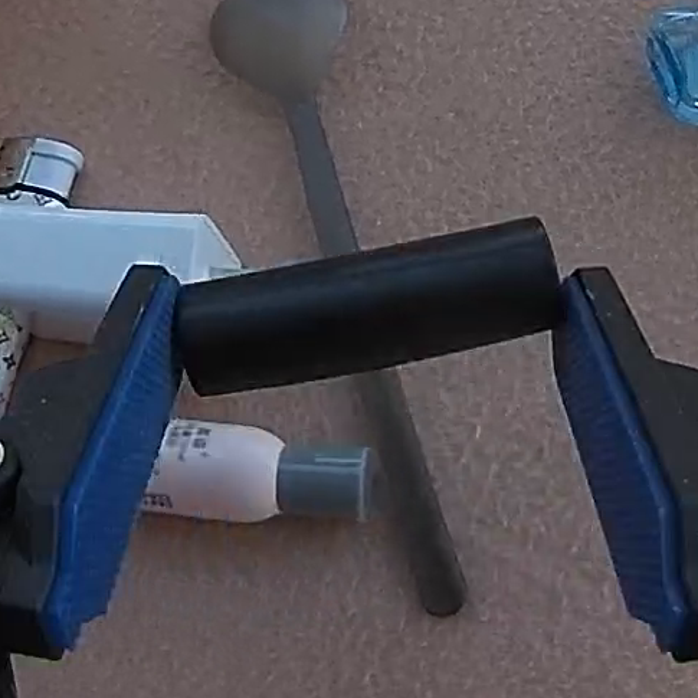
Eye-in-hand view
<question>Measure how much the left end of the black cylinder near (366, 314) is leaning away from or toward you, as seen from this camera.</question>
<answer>away from me by 3°</answer>
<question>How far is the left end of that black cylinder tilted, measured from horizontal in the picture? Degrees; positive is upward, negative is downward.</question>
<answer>-12</answer>
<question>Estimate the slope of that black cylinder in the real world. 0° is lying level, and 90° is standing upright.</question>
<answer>0°</answer>
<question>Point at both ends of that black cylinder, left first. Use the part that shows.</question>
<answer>(173, 349) and (558, 270)</answer>
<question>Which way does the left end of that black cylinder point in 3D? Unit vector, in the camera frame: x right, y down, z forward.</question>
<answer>x=-0.98, y=0.20, z=0.08</answer>
